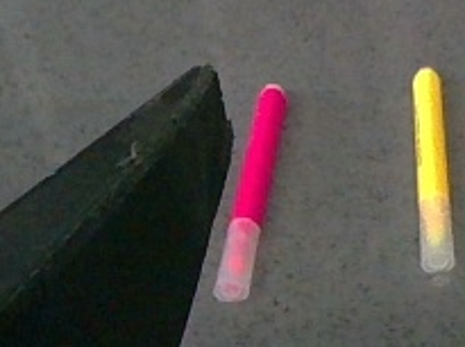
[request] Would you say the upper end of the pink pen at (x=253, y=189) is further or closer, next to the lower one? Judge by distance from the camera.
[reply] Further.
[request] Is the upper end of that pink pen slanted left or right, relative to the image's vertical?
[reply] Right.
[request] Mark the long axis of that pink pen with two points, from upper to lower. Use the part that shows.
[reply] (x=276, y=85) and (x=229, y=301)
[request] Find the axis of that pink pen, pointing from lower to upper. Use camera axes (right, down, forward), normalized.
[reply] [0.15, -0.73, 0.67]
